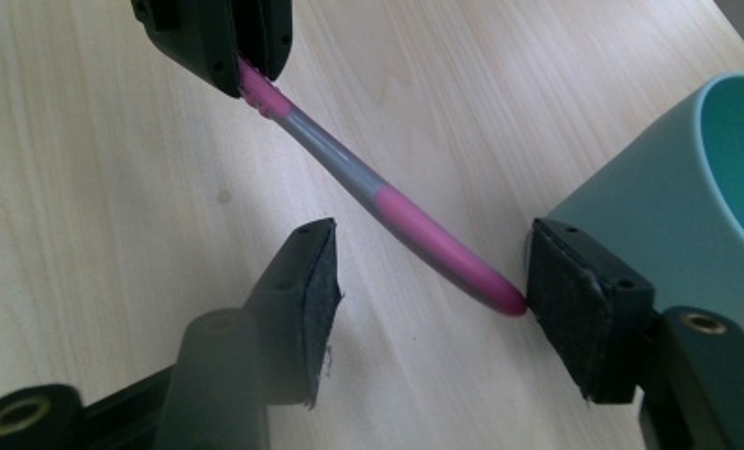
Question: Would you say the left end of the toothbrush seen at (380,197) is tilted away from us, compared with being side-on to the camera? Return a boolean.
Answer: true

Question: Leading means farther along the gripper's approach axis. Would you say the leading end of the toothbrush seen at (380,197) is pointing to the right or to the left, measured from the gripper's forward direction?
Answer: to the left

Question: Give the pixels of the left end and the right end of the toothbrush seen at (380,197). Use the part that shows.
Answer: (232,68) and (518,318)

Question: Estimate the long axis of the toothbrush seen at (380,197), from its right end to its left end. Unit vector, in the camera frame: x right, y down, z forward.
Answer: [-0.73, -0.66, 0.17]

